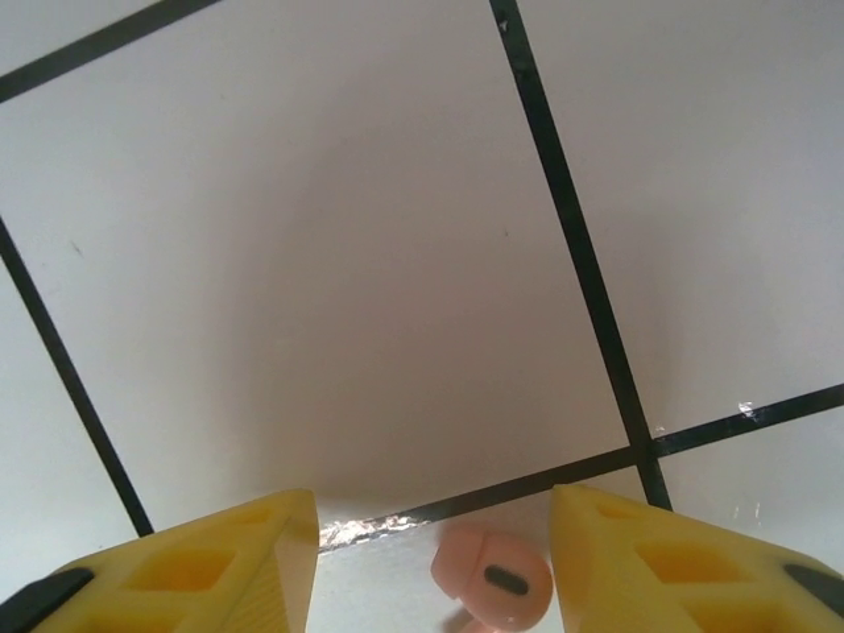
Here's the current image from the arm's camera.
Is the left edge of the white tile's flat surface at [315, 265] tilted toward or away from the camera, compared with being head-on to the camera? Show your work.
Normal (right, down, forward): x=-0.09, y=0.19, z=-0.98
Result: Away
